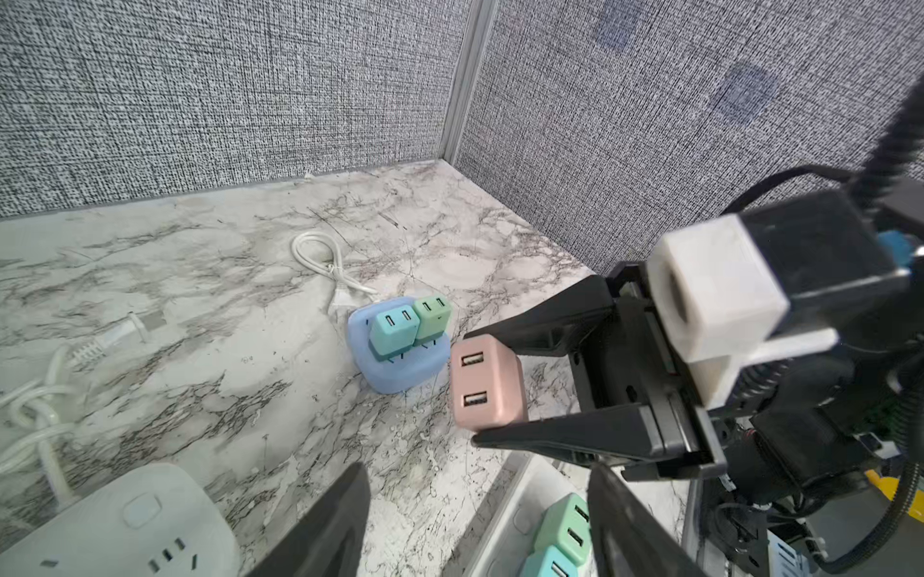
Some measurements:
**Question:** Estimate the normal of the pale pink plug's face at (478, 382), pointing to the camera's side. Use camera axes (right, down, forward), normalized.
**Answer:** [-0.41, -0.42, -0.81]

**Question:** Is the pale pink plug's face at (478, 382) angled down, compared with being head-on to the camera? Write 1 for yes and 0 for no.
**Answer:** 0

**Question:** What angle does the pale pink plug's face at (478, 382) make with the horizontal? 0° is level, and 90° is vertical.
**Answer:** 46 degrees.

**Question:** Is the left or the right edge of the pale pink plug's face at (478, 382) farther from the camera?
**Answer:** Left.

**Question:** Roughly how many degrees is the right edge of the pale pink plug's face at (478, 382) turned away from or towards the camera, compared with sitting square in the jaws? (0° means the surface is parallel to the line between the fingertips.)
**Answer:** 23 degrees towards.

